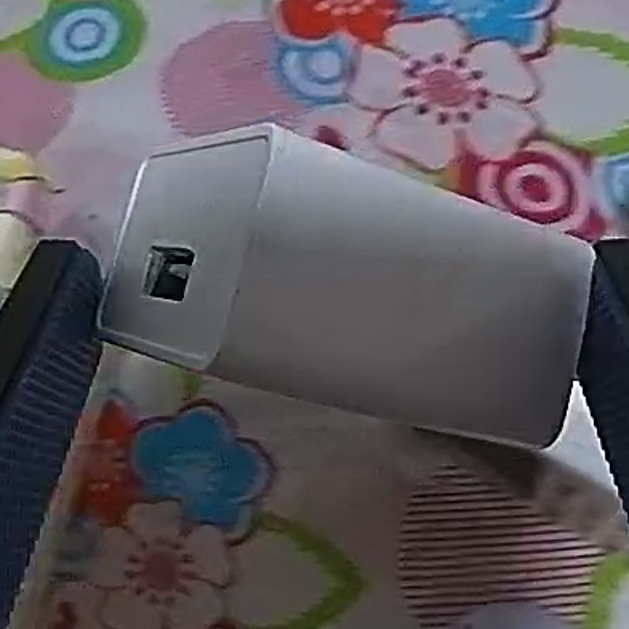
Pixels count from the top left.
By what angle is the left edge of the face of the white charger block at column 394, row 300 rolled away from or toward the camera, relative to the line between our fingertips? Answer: Toward the camera by 28 deg.
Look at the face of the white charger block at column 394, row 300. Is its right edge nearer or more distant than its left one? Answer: More distant.
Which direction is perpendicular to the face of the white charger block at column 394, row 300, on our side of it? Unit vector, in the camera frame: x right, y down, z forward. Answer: (0.45, 0.12, -0.88)
